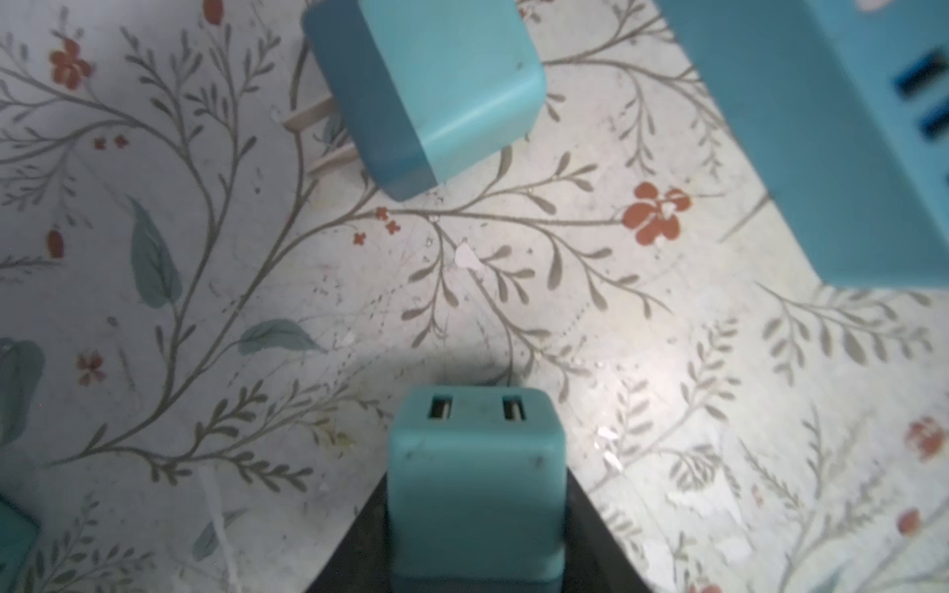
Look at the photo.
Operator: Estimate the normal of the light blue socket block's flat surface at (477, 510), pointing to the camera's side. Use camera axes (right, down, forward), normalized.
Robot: x=-0.03, y=0.13, z=-0.99
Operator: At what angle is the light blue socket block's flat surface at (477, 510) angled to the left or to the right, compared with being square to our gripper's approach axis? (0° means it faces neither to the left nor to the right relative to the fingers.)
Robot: left by 3°
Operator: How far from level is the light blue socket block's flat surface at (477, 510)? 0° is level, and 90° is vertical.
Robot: 3°
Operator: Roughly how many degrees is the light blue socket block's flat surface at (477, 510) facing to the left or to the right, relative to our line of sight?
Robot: left by 2°
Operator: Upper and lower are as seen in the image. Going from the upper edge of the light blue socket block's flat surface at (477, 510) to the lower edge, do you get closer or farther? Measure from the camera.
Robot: farther
